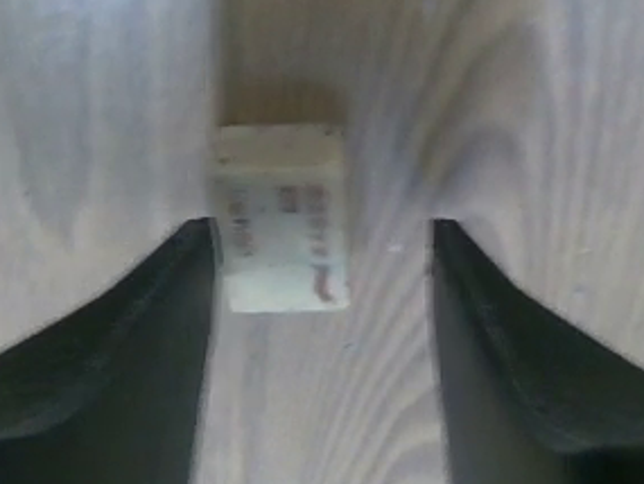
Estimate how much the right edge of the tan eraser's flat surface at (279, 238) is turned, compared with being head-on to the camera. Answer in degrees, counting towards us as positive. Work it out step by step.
Normal (right, down, forward): (-0.06, 0.64, -0.77)
Result: 7
